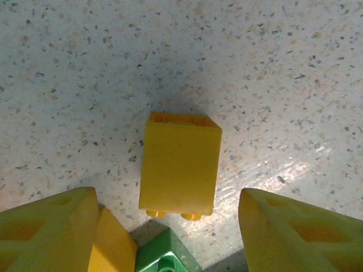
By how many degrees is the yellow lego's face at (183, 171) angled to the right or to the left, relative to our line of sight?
to the right by 4 degrees
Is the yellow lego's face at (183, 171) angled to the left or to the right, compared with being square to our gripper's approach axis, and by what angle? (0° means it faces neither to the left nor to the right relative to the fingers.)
to the right by 1 degree
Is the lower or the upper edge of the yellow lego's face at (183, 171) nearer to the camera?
the upper edge
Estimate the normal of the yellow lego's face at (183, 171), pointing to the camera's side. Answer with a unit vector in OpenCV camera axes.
(0.05, 0.22, -0.97)
